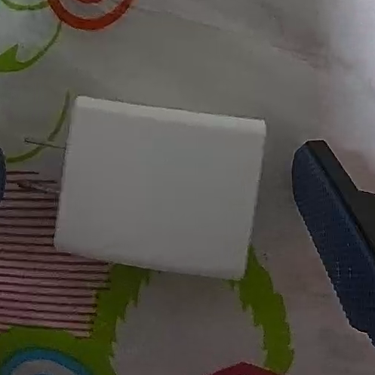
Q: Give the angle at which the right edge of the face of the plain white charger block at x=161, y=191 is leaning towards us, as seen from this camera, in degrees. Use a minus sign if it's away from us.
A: 6
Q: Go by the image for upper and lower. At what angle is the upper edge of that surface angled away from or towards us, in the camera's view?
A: Towards by 6°.
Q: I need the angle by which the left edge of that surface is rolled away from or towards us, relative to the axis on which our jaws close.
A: Away by 8°.
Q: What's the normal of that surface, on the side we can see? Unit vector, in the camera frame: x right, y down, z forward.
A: [-0.06, 0.09, -0.99]
